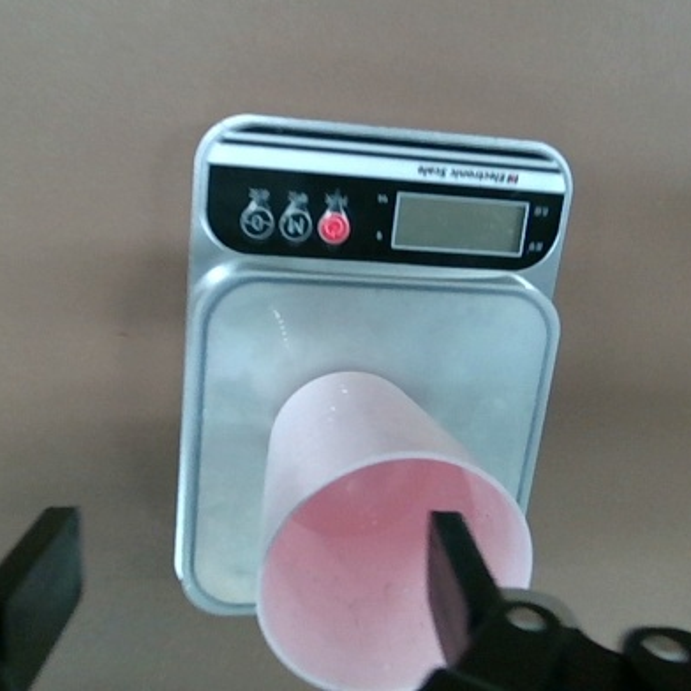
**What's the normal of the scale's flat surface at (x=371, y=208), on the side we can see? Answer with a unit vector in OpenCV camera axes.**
x=0.20, y=0.25, z=-0.95

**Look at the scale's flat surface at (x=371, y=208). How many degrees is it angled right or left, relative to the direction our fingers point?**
Right by 8°.

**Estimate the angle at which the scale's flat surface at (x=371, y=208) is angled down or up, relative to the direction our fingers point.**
Down by 4°.

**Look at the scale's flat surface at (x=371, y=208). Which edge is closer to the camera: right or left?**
Left.

